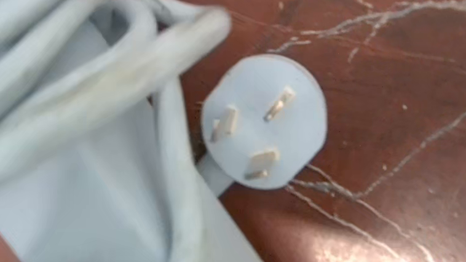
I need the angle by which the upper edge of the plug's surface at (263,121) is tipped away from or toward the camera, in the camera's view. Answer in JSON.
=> {"direction": "toward", "degrees": 7}
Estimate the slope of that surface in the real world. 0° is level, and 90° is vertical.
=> 5°
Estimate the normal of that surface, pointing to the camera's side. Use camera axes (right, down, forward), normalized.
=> [-0.08, 0.15, -0.99]
